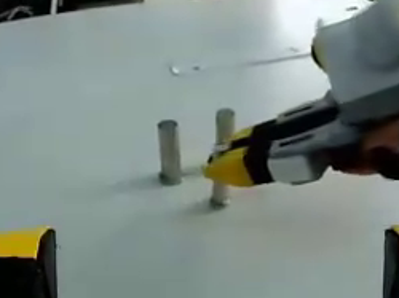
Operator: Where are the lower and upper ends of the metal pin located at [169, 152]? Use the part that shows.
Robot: [171, 185] and [168, 120]
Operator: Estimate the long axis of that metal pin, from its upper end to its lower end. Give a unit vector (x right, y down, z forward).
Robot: (-0.01, 0.82, 0.57)
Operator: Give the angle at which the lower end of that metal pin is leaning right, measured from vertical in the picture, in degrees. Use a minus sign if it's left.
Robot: 3
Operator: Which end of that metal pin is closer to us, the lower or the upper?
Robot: Upper.
